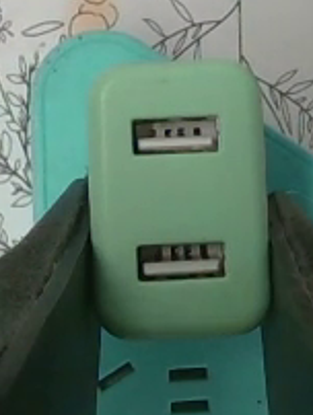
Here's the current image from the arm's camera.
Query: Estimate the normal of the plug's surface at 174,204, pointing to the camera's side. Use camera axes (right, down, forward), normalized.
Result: [-0.13, 0.04, -0.99]
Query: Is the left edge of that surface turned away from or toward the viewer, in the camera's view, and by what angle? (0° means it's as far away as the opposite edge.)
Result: 6° away
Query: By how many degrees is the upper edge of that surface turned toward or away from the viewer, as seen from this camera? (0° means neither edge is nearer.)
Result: 2° toward
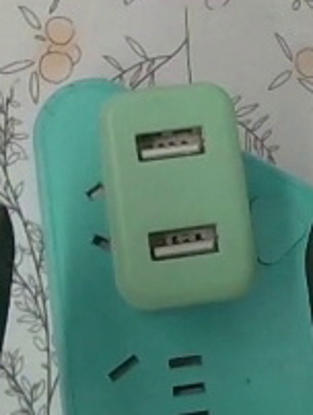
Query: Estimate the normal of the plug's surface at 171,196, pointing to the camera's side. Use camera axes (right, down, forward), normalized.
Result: [0.08, -0.08, -0.99]
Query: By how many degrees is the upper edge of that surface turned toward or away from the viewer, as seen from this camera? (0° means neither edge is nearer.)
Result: 5° away
